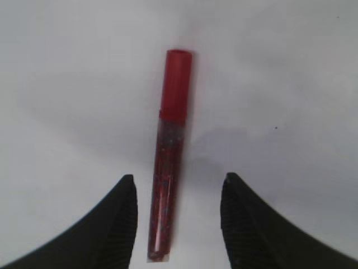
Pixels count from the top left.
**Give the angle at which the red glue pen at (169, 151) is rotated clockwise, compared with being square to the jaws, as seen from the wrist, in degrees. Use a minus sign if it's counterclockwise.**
7

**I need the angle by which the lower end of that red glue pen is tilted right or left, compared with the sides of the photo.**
7 deg left

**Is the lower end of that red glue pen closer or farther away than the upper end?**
farther away

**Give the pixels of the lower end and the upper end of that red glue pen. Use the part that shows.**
(155, 261) and (181, 50)

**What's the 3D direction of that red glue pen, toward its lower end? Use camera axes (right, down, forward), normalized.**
x=-0.12, y=0.92, z=0.37

